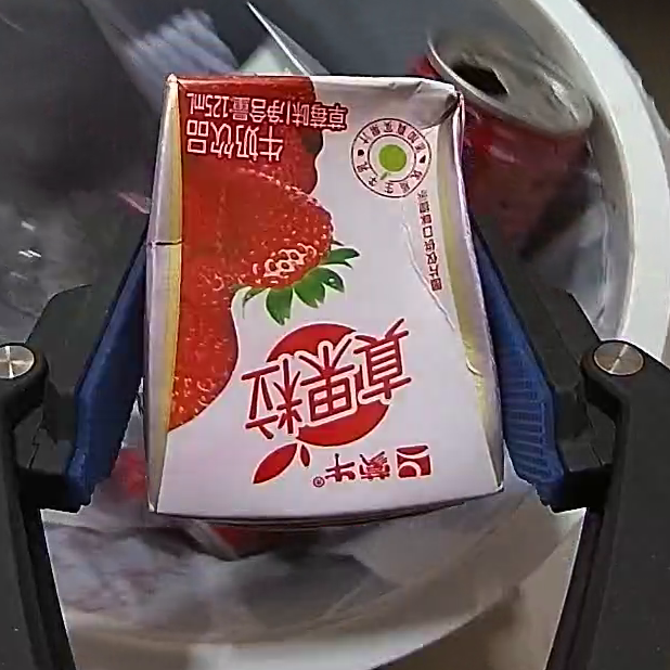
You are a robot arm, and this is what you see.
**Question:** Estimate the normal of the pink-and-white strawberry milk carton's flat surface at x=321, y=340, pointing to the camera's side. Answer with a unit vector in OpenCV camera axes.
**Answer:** x=0.08, y=-0.20, z=-0.98

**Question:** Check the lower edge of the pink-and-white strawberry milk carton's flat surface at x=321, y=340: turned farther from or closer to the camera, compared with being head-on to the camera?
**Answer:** closer to the camera

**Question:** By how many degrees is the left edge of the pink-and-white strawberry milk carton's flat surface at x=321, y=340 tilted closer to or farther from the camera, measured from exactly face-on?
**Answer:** 4° closer to the camera

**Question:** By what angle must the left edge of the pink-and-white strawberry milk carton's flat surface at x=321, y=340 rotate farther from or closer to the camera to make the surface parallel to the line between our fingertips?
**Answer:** turn it 2° farther from the camera

